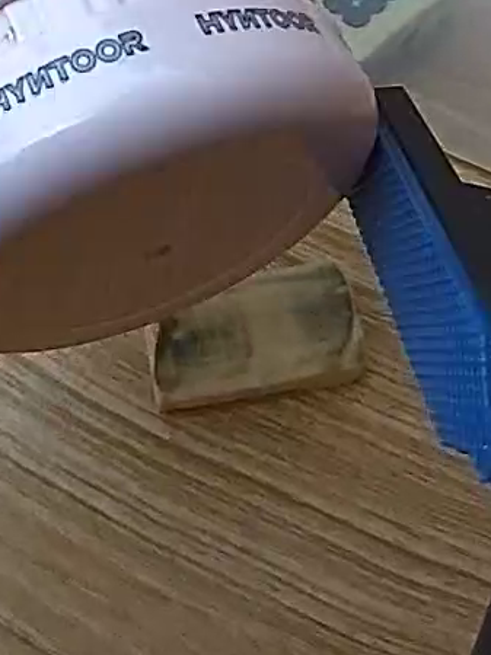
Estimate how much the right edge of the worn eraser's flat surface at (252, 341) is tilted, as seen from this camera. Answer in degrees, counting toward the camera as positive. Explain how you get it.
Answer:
Normal (right, down, forward): x=0.04, y=-0.36, z=-0.93
Result: -3
